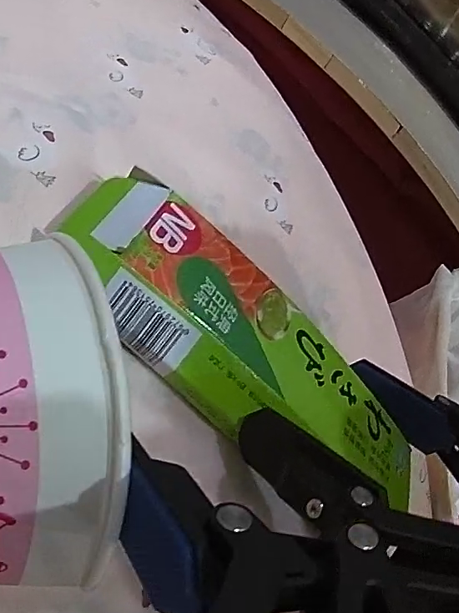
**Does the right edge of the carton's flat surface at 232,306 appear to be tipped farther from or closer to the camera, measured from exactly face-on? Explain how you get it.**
Normal (right, down, forward): (0.52, -0.49, -0.70)
Result: Farther.

